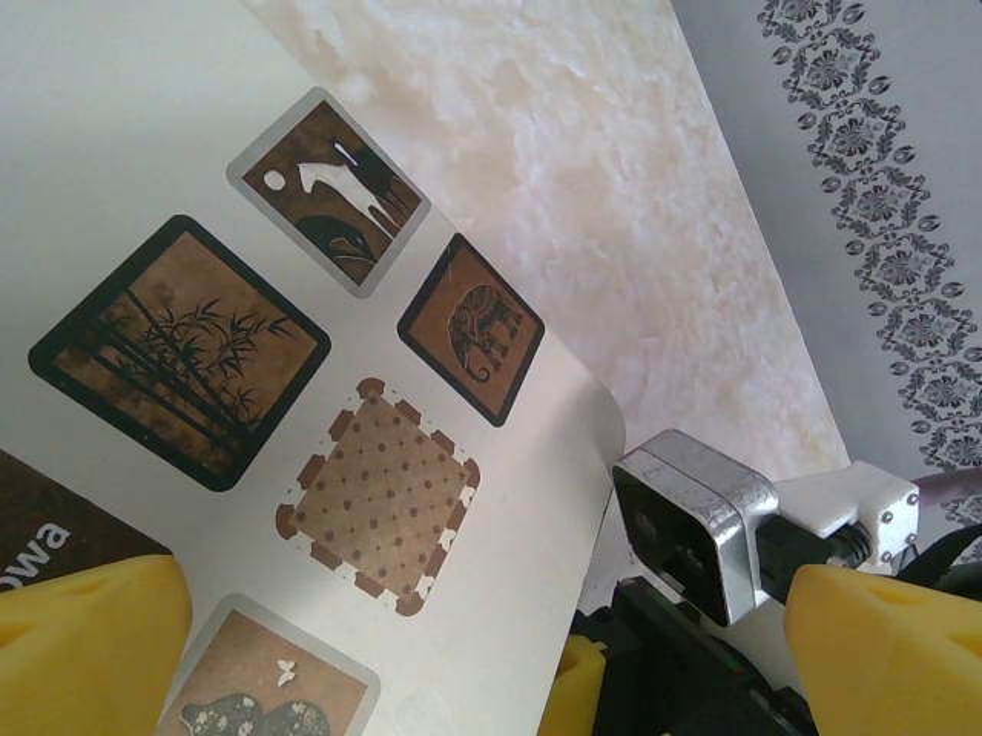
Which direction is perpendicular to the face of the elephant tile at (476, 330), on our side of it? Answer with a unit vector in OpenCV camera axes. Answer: x=0.66, y=-0.26, z=-0.71
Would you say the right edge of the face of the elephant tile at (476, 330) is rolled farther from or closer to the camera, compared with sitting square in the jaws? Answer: farther
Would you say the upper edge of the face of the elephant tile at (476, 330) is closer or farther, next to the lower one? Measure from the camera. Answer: farther
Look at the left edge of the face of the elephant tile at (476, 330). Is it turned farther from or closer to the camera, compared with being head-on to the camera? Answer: closer
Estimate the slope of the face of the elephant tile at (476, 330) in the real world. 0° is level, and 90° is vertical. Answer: 3°
